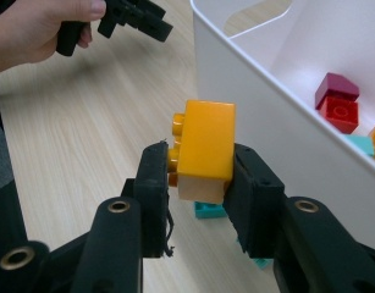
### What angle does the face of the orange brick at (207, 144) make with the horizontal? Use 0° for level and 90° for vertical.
9 degrees

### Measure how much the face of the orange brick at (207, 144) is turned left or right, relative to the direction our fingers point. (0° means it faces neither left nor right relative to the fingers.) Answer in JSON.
{"direction": "left", "degrees": 1}

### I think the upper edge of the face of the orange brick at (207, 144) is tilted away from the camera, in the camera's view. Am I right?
yes

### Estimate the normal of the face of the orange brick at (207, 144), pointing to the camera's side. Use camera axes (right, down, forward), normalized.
(0.04, -0.45, -0.89)

